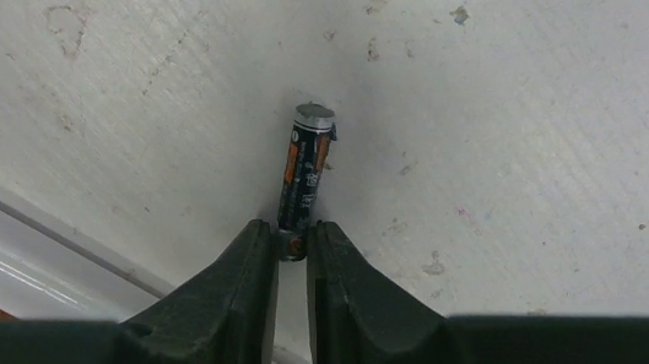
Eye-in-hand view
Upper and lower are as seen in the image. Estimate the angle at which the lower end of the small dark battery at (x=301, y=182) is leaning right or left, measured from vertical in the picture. 12° left.
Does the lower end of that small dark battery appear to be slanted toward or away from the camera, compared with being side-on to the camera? Away from the camera.
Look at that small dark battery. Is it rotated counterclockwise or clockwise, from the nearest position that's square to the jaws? Clockwise.
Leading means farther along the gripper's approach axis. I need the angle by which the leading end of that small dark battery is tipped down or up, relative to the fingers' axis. 65° up.
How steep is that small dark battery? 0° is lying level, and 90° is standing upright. 2°.
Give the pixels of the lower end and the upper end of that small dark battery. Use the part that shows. (x=284, y=260) and (x=318, y=104)
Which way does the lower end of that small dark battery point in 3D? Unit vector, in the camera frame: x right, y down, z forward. x=-0.21, y=0.88, z=0.44
